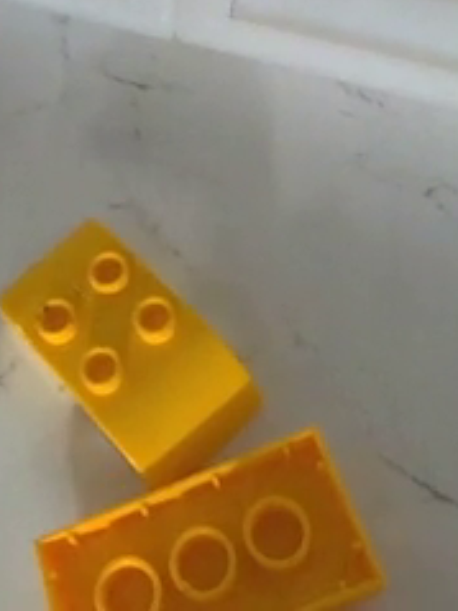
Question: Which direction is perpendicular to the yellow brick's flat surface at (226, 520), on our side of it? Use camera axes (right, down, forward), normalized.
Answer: [-0.13, -0.41, -0.90]

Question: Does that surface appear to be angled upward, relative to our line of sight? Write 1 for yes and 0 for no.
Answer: 1

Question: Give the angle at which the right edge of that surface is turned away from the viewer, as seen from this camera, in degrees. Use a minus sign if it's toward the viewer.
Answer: -8

